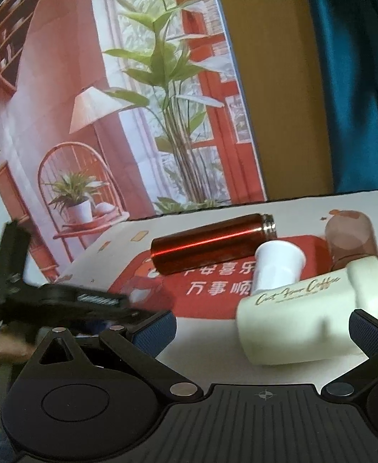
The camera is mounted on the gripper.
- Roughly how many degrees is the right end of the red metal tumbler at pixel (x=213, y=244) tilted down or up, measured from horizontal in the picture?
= Up by 15 degrees.
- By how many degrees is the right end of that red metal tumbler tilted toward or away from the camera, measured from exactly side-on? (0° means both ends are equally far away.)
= Toward the camera by 14 degrees.
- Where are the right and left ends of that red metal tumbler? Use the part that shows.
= (x=276, y=228) and (x=152, y=262)
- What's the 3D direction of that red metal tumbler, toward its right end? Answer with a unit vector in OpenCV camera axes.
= [0.92, -0.26, -0.30]
